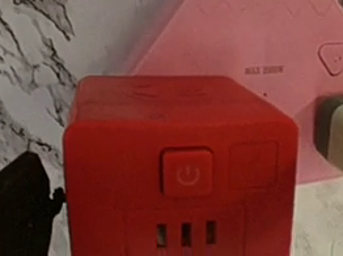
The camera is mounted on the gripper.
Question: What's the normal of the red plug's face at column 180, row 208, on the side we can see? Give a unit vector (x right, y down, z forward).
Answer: (0.11, 0.29, -0.95)

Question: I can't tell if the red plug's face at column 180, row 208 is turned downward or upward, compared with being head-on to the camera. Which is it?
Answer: Downward

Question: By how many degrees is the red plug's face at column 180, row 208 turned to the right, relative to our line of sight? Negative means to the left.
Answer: 9

